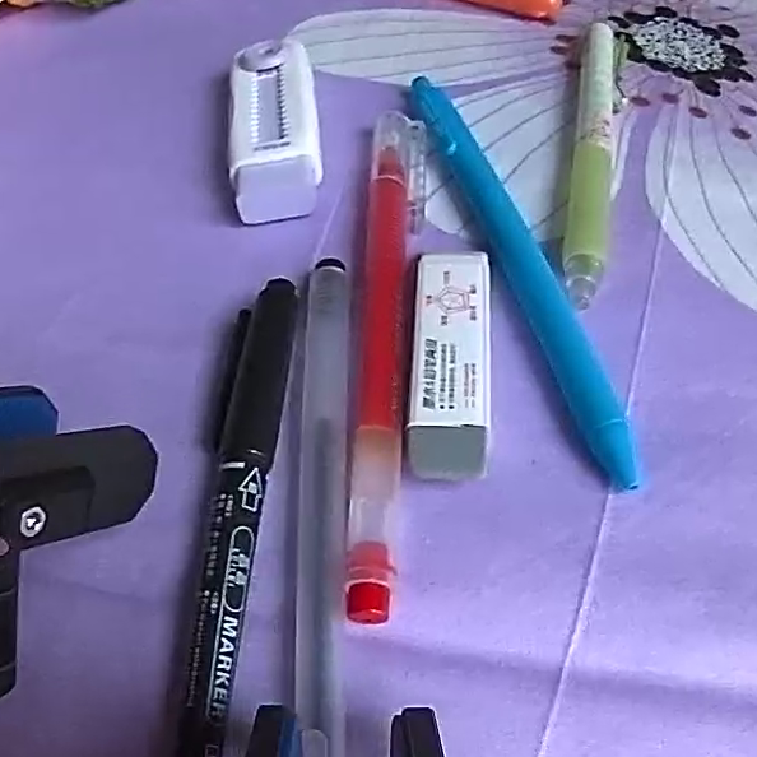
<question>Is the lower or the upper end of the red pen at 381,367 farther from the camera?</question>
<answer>The upper end</answer>
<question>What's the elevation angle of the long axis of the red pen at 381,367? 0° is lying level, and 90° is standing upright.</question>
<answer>2°</answer>
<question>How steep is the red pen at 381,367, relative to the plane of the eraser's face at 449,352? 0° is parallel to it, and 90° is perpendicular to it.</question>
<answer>3°</answer>
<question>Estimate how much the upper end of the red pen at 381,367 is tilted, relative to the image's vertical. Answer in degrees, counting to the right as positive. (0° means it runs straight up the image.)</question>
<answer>4</answer>
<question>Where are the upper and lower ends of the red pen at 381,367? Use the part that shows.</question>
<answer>397,112 and 364,623</answer>
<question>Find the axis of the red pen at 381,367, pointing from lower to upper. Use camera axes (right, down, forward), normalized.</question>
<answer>(0.06, -0.84, 0.55)</answer>
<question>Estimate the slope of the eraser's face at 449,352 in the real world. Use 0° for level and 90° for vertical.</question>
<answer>1°</answer>
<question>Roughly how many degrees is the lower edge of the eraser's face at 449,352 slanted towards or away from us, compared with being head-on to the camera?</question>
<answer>38° towards us</answer>
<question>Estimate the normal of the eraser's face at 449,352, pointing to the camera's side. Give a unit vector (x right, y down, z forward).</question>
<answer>(-0.08, -0.59, -0.81)</answer>
